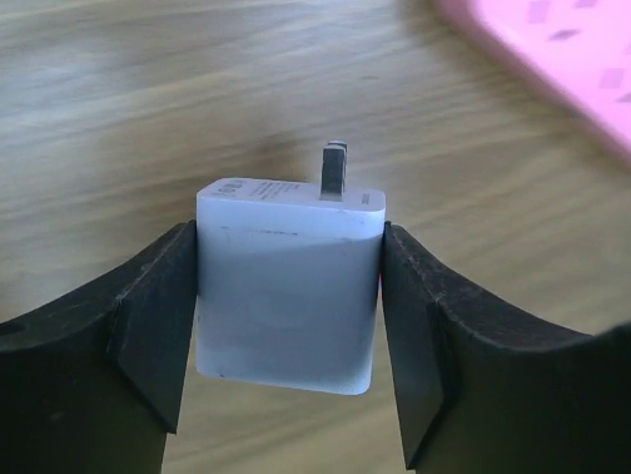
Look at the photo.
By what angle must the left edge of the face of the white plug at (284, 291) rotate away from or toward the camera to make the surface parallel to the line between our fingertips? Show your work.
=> Normal (right, down, forward): (-0.11, 0.31, -0.95)
Line between the fingertips: (1.00, -0.01, 0.01)
Result: turn it toward the camera by 7°
